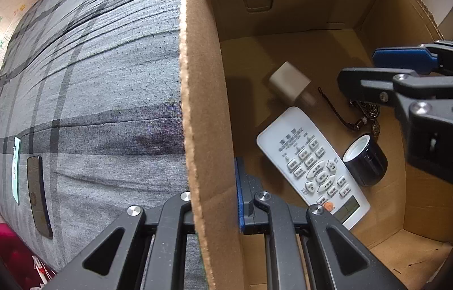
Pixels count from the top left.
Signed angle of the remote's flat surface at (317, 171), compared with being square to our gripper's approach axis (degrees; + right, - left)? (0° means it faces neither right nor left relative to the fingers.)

-7

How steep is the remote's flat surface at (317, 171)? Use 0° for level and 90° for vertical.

7°.

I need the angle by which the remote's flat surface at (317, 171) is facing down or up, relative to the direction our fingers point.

25° up.

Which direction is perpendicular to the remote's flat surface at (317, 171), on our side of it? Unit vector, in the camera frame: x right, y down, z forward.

[-0.08, -0.02, -1.00]

